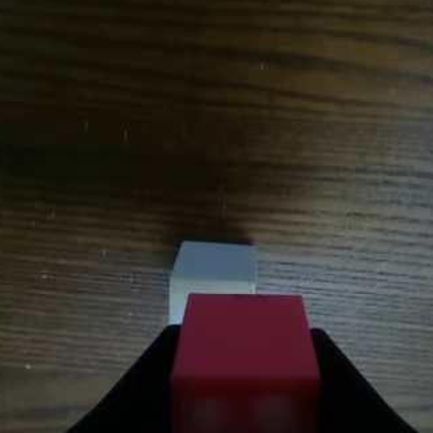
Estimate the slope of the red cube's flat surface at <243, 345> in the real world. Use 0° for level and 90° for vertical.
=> 79°
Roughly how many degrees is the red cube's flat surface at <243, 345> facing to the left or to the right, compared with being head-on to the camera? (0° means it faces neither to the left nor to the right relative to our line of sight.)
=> 3° right
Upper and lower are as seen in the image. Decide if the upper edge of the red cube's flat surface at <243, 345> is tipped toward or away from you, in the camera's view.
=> away
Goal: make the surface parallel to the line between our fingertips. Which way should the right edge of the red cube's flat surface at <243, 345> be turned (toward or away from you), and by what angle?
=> turn it 3° toward me
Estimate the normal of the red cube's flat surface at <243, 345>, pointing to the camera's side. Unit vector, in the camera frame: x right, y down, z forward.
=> x=0.01, y=-0.87, z=-0.50
